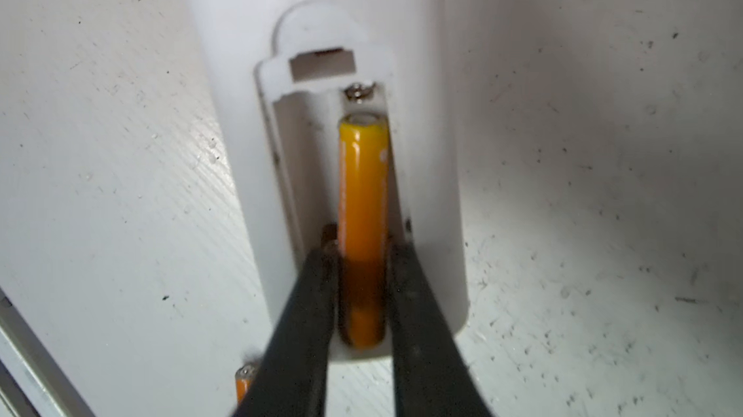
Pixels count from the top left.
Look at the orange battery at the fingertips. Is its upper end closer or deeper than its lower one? Closer.
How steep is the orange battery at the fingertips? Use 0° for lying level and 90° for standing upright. 11°.
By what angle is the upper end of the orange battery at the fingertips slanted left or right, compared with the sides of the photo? 1° right.
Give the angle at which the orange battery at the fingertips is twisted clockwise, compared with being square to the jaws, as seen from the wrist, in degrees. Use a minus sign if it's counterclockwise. 1
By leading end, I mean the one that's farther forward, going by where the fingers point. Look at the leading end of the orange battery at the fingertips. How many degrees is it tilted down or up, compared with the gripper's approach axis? 68° up.
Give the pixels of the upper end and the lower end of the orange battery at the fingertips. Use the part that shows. (x=366, y=113) and (x=361, y=347)
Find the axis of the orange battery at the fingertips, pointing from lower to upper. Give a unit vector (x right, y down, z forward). [0.03, -0.89, -0.45]
